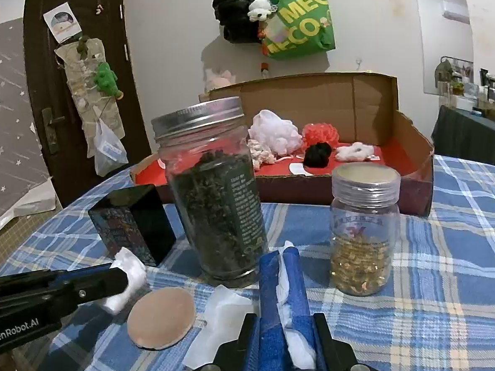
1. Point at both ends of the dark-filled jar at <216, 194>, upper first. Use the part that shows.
<197, 104> and <240, 285>
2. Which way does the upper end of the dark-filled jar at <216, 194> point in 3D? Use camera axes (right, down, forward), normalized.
(-0.18, -0.93, -0.33)
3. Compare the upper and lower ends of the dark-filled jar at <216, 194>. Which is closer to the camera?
upper
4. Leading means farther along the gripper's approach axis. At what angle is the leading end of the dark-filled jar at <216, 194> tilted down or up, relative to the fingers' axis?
69 deg down
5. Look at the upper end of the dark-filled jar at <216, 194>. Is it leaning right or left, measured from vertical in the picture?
left
